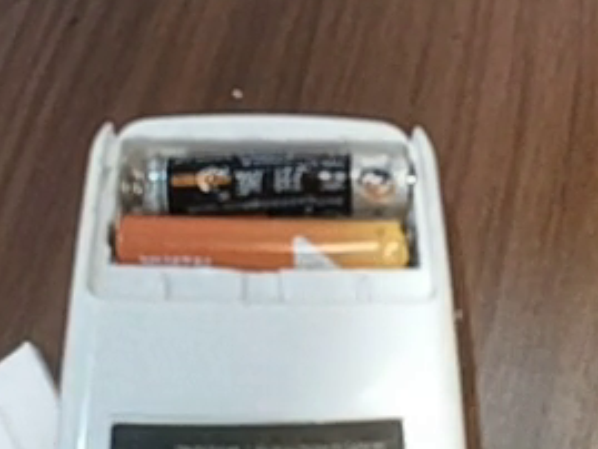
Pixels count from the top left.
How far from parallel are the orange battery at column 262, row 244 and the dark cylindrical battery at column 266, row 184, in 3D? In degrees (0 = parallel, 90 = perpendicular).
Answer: 2 deg
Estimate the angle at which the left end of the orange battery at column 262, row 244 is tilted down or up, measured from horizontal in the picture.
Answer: 2 deg up
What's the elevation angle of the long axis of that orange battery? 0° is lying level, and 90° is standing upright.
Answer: 18 deg
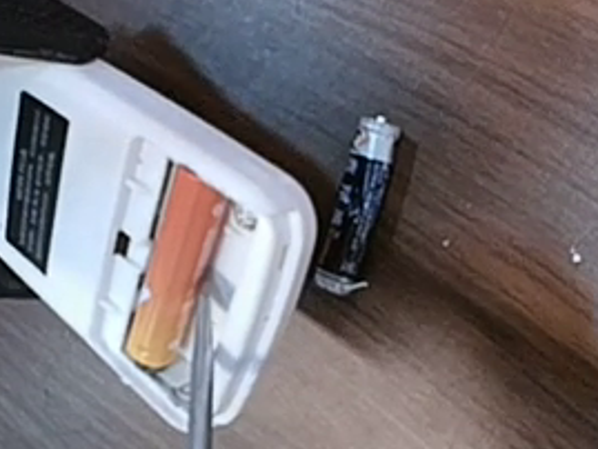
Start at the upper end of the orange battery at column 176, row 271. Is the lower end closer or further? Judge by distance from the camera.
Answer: further
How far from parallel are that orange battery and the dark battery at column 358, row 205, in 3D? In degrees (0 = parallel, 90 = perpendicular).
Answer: 24 deg
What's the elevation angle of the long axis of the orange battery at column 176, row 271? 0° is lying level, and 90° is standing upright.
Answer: 20 deg
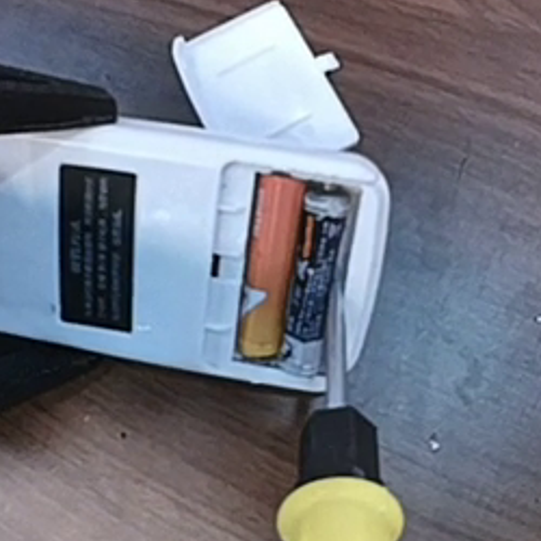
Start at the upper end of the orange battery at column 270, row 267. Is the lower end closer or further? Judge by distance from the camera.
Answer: further
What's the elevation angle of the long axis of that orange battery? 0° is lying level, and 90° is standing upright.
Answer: 31 deg
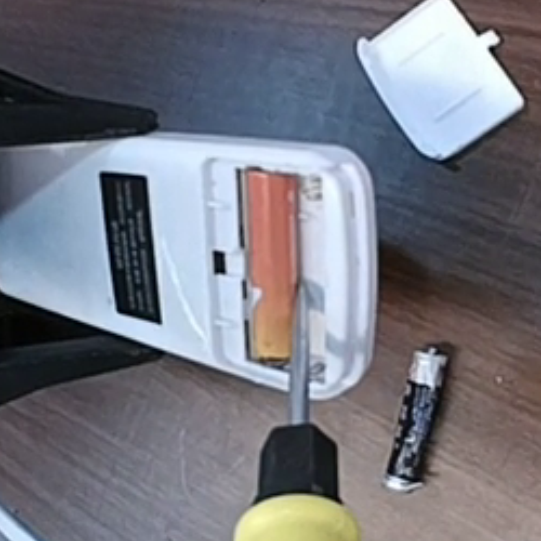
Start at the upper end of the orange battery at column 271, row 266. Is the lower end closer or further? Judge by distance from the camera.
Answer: further
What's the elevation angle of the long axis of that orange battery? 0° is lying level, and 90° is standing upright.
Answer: 24 deg
